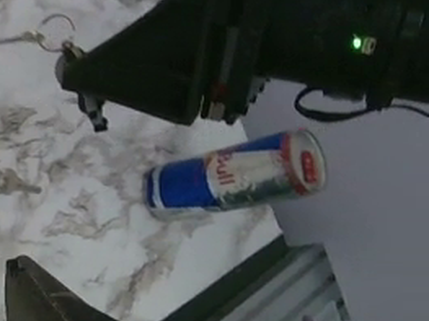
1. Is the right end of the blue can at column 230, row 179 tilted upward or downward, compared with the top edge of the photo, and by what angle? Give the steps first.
Ends: right column 325, row 162; left column 144, row 194
Result: Upward by 10 degrees.
